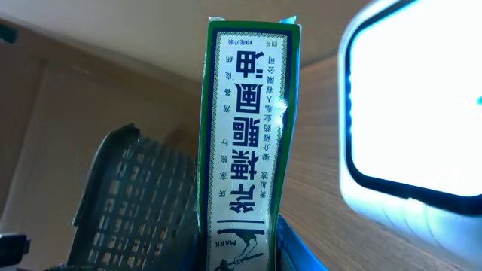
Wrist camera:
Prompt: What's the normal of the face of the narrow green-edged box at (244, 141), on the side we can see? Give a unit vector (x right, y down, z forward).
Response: x=0.01, y=0.03, z=-1.00

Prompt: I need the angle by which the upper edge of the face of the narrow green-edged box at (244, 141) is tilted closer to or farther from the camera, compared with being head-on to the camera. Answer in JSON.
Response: {"direction": "closer", "degrees": 3}

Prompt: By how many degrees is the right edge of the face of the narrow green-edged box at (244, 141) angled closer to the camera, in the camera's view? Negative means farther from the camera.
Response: -1

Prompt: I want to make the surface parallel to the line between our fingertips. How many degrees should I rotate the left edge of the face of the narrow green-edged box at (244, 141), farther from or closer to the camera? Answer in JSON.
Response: {"turn": "none", "degrees": 0}

